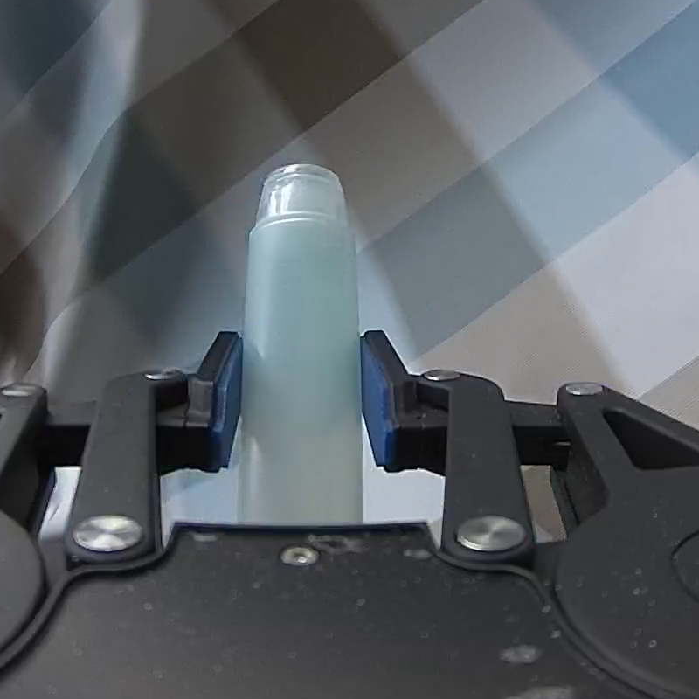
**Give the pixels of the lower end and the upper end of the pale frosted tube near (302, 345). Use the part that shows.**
(305, 524) and (299, 164)

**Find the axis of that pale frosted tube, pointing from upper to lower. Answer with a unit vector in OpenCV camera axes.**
[0.05, 0.94, -0.33]

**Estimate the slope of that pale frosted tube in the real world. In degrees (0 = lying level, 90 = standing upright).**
9 deg

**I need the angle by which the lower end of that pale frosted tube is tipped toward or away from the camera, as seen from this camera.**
22 deg toward

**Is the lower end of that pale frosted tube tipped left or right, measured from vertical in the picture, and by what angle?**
1 deg right

